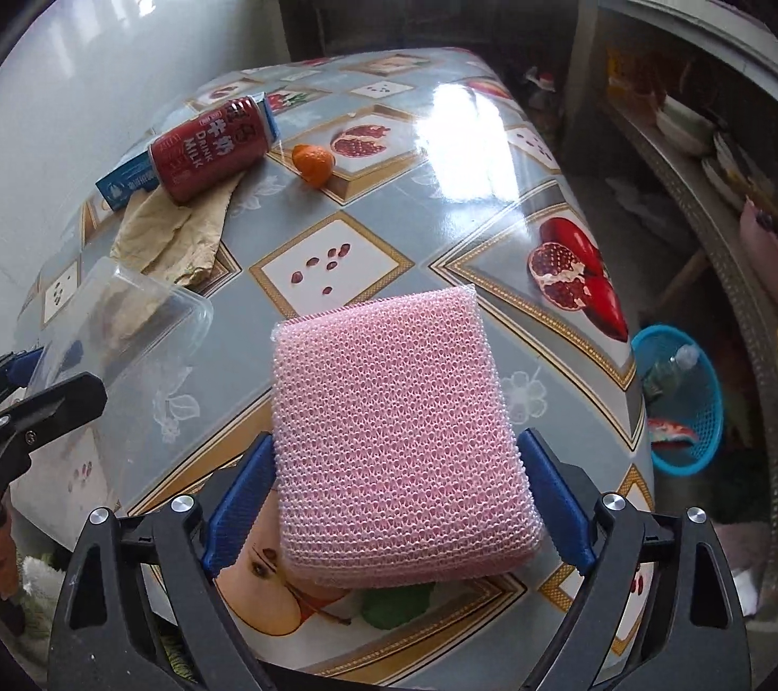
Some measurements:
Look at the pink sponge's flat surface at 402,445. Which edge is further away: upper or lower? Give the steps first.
Normal (right, down, forward): x=-0.14, y=-0.48, z=-0.87
Result: the upper edge

